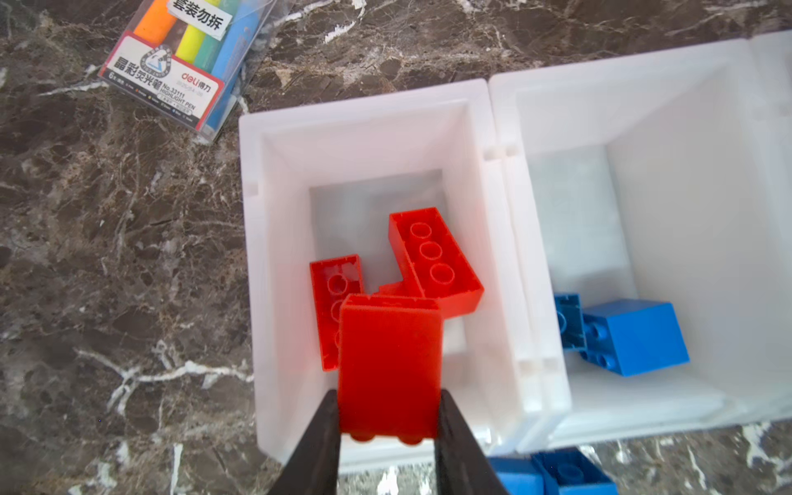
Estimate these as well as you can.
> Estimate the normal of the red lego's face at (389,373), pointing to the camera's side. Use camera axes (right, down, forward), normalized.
[-0.03, 0.05, -1.00]
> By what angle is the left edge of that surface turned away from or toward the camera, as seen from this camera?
away from the camera by 4 deg
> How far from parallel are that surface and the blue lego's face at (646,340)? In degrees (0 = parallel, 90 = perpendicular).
9 deg
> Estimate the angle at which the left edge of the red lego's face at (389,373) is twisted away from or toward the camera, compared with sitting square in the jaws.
away from the camera by 5 deg
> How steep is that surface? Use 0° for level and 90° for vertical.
10 deg
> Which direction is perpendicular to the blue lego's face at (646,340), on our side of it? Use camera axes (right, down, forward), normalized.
[-0.02, -0.11, -0.99]
